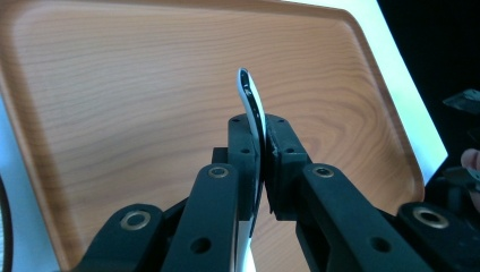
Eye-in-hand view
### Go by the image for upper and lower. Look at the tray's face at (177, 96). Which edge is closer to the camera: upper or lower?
Lower.

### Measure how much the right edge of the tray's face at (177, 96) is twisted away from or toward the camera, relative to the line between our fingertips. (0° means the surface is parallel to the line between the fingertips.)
35 deg away.

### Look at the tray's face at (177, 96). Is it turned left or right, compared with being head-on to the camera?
Right.

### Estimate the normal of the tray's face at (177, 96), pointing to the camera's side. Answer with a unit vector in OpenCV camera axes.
x=0.58, y=-0.24, z=-0.78

